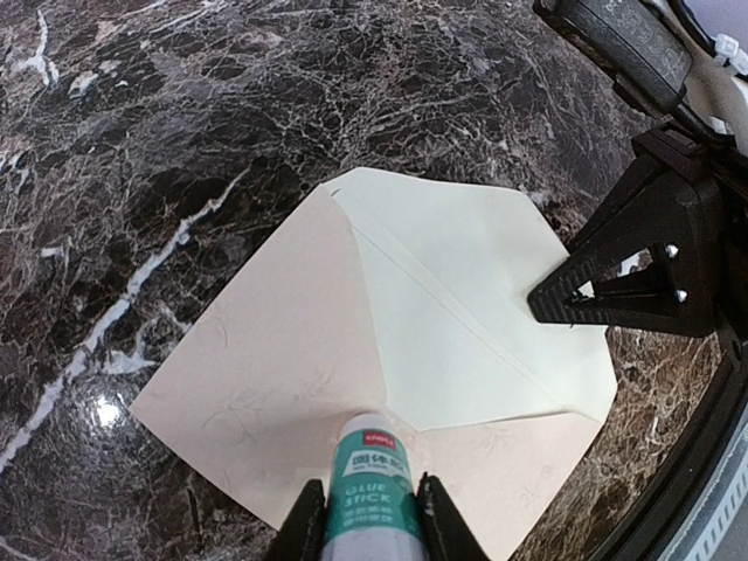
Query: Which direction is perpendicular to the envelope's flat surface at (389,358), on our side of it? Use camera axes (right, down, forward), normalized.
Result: (0.24, -0.20, -0.95)
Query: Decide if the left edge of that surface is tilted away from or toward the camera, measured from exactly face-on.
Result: toward the camera
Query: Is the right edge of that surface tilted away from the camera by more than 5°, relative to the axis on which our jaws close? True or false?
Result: true
